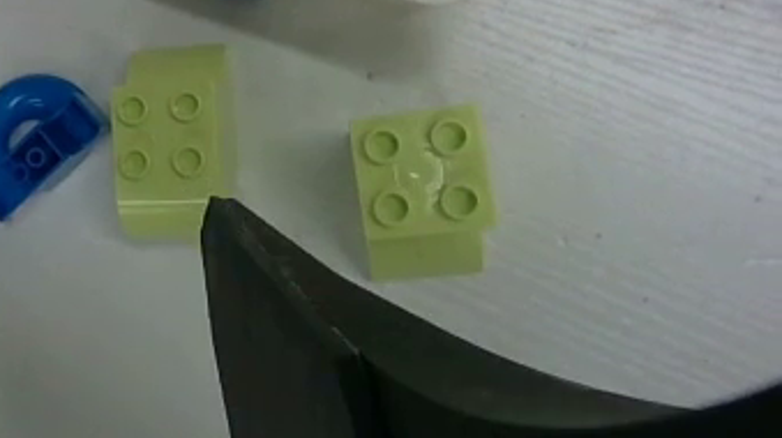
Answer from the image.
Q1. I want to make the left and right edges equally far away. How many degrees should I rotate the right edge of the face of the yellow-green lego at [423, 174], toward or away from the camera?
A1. turn it toward the camera by 2°

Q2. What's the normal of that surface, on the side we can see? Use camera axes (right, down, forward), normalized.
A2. (0.00, 0.03, -1.00)

